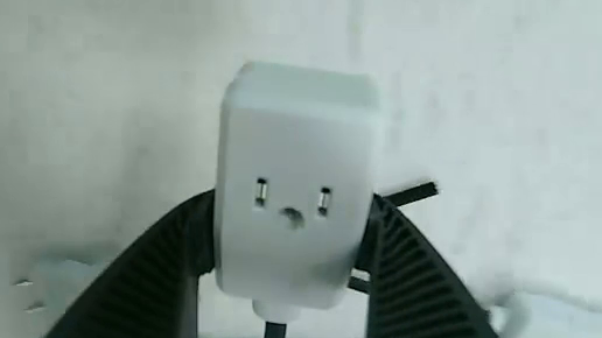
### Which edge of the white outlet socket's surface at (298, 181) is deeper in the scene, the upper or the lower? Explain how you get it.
Normal (right, down, forward): (-0.09, 0.44, -0.89)
Result: The lower edge.

